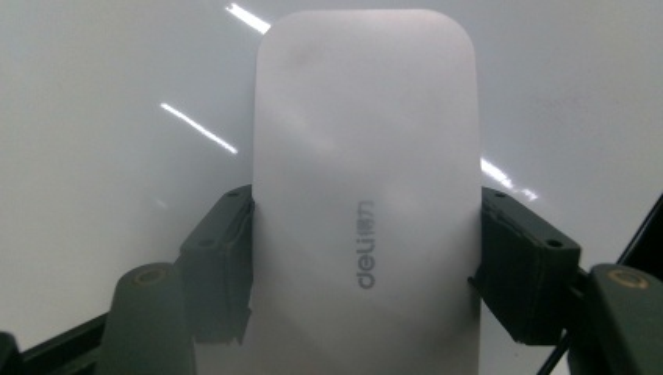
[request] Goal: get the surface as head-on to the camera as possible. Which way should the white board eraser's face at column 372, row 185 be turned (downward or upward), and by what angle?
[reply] turn it 6 deg downward
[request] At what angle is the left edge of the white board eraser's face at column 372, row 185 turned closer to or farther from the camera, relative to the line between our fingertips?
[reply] 2 deg farther from the camera
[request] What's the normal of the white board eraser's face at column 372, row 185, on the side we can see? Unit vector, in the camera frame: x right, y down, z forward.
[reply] [-0.03, -0.10, -0.99]
